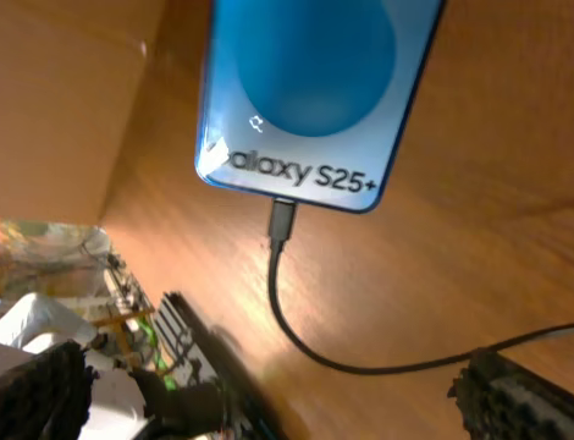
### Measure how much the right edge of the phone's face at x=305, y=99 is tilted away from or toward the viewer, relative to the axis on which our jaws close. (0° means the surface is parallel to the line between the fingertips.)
Toward by 7 deg

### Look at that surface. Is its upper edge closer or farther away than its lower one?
Closer

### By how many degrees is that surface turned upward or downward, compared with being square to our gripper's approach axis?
Down by 2 deg

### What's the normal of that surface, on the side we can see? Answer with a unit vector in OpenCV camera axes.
[-0.11, 0.45, -0.89]

